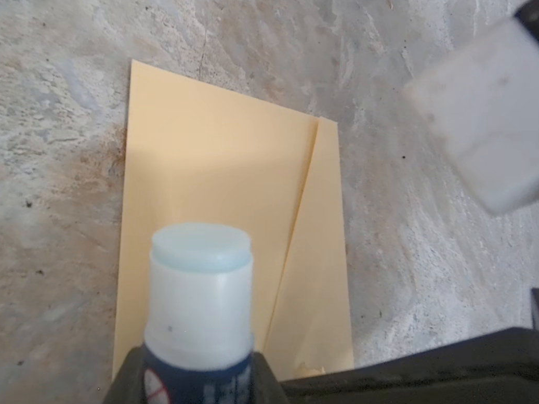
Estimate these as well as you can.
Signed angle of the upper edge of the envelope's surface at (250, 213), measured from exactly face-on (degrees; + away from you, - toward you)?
7
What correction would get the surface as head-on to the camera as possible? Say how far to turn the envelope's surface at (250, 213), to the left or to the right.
Turn it 40 degrees left.
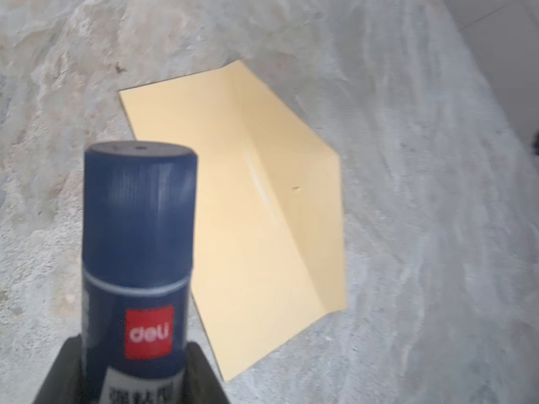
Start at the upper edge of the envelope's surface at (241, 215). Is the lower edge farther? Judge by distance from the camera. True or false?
False.
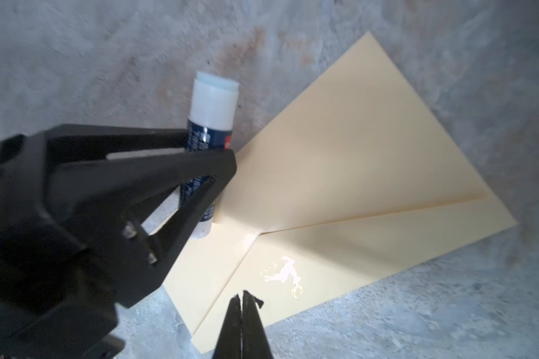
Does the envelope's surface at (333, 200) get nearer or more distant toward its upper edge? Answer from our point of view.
Nearer.
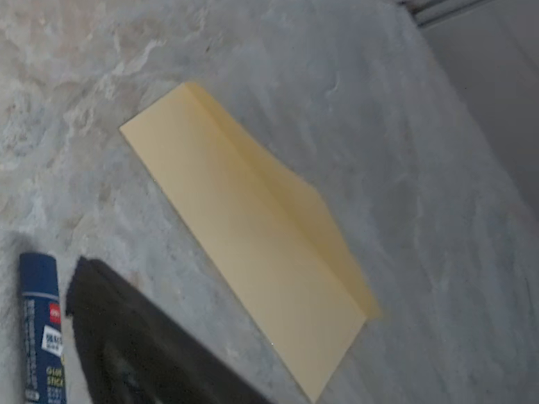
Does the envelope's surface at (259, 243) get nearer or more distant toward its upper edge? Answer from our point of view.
More distant.
